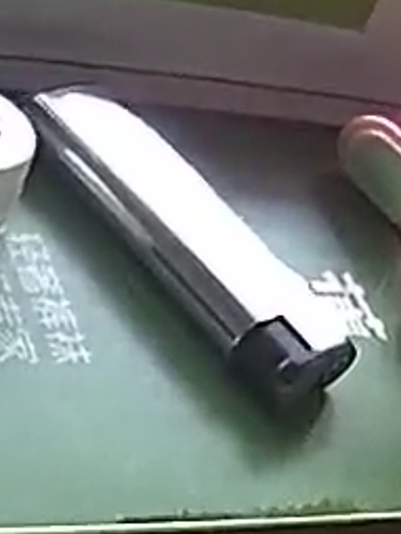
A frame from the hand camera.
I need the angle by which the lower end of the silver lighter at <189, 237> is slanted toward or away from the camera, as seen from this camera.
Toward the camera by 25 degrees.
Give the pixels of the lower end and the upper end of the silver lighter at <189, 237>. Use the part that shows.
<327, 394> and <46, 86>
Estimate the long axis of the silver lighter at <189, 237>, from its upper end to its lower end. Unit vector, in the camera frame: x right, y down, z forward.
x=0.62, y=0.68, z=-0.39
